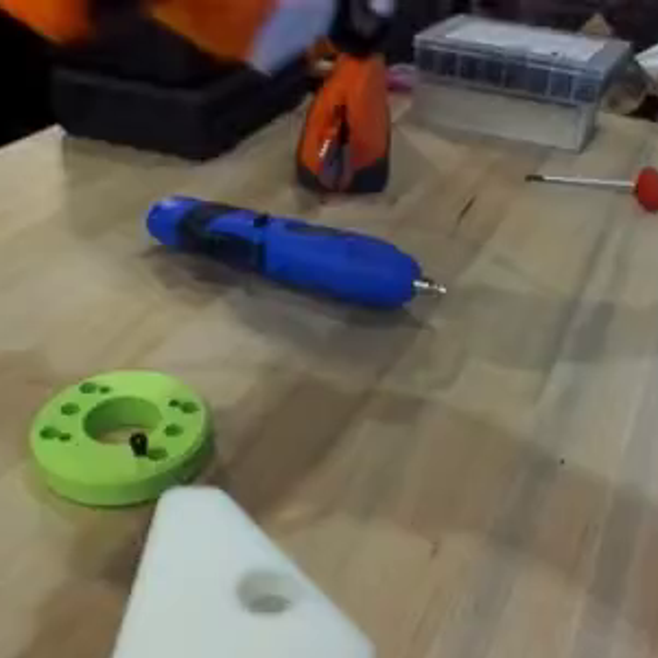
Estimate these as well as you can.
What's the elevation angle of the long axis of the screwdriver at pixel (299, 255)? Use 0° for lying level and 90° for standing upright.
1 degree.
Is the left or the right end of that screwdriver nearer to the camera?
Right.
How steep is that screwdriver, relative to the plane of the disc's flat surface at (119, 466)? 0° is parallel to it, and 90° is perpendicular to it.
1 degree.
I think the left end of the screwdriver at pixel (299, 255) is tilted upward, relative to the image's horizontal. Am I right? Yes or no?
Yes.
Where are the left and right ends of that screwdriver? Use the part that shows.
(146, 214) and (444, 293)
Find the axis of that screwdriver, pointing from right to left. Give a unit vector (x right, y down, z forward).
x=-0.88, y=-0.26, z=0.39
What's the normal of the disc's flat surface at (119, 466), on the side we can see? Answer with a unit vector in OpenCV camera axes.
x=0.02, y=-0.83, z=-0.56
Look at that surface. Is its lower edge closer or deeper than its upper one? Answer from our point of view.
Closer.
